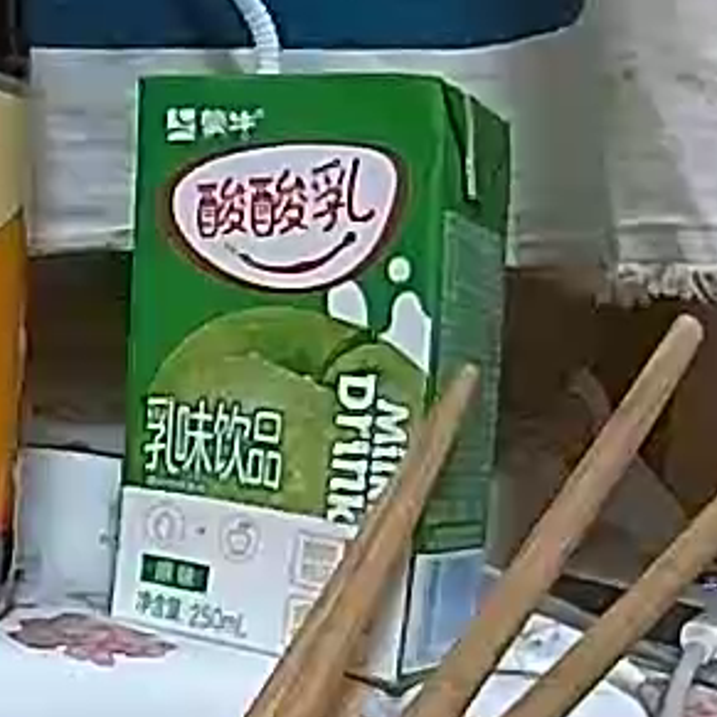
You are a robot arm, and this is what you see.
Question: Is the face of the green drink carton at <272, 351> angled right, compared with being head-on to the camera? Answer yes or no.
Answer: no

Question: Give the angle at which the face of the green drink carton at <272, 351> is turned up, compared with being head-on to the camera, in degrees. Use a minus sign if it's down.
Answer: 3

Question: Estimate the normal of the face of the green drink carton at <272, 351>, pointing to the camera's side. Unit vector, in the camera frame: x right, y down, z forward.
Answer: (-0.39, -0.06, -0.92)

